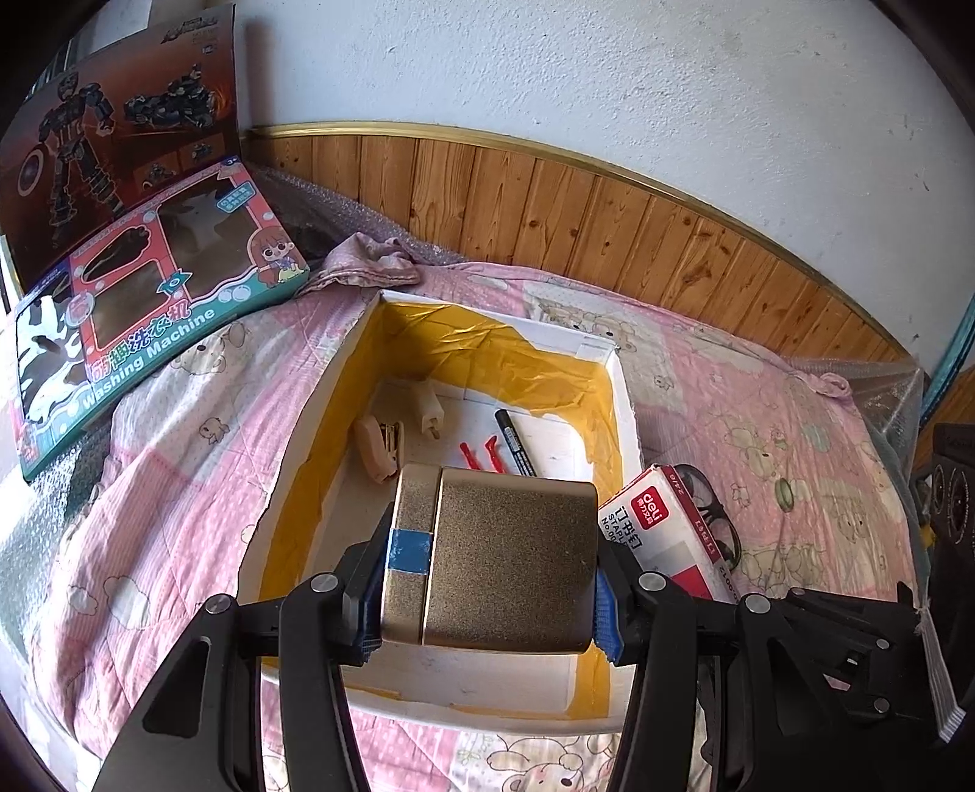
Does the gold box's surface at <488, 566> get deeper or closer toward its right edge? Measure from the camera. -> deeper
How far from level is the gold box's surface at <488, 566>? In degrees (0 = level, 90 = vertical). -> 15 deg
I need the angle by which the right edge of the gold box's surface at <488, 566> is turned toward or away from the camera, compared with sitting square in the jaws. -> away from the camera by 7 deg
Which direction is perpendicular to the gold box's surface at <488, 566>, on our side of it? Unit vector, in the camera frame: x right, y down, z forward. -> x=0.14, y=-0.46, z=-0.88
